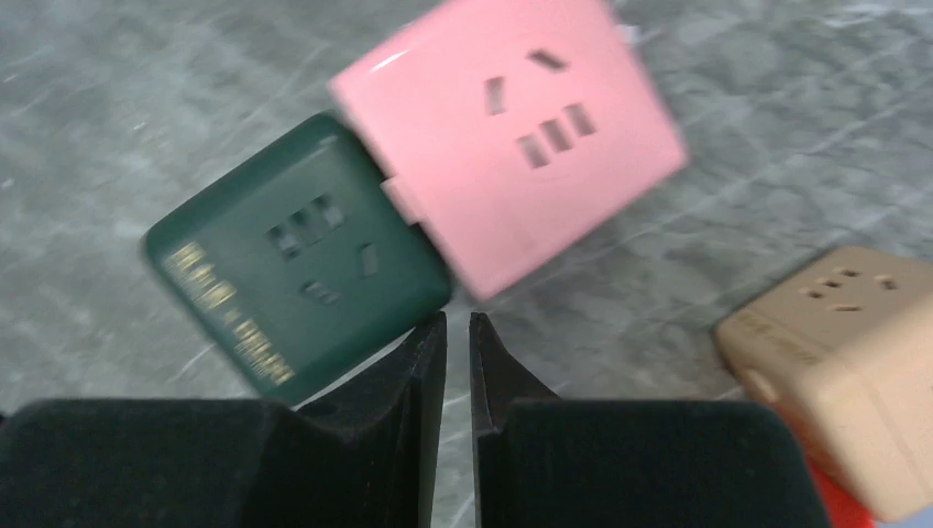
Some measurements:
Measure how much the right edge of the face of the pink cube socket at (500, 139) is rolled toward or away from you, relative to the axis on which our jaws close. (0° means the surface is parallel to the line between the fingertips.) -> 1 deg away
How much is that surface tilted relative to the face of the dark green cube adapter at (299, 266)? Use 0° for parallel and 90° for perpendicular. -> 6 deg
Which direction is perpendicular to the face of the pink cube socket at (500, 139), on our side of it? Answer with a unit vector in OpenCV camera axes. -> (0.00, 0.20, -0.98)
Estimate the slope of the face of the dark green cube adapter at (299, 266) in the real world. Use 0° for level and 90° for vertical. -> 6 deg
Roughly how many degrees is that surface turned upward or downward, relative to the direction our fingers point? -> 41 deg up
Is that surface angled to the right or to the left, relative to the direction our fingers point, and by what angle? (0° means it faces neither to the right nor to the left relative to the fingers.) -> 8 deg right
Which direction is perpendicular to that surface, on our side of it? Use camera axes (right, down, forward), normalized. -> (0.09, 0.16, -0.98)
